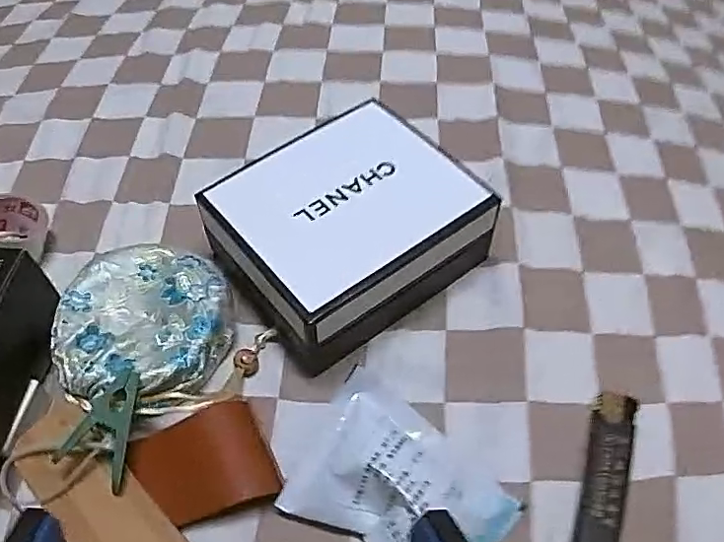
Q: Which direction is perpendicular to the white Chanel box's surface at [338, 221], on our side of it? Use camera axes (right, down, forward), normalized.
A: (0.01, -0.58, -0.82)
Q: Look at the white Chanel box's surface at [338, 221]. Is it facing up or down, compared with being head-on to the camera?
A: Up.
